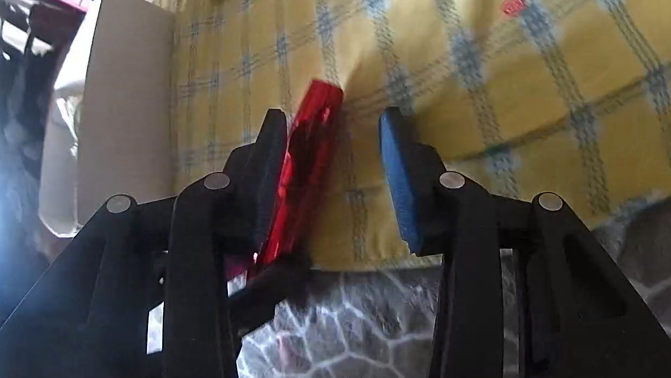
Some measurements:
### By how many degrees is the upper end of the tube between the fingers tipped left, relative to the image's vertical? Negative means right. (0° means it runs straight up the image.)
-14

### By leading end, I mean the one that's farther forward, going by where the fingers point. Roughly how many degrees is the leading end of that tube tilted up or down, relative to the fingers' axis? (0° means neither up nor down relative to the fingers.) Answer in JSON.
{"direction": "up", "degrees": 58}

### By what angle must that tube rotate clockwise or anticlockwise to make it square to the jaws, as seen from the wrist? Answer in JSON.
{"turn": "anticlockwise", "degrees": 16}

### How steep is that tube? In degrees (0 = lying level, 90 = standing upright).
2°

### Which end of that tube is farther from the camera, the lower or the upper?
Lower

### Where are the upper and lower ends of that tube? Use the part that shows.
328,82 and 280,272

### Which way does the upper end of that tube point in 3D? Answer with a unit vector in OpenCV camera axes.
x=0.23, y=-0.96, z=-0.17

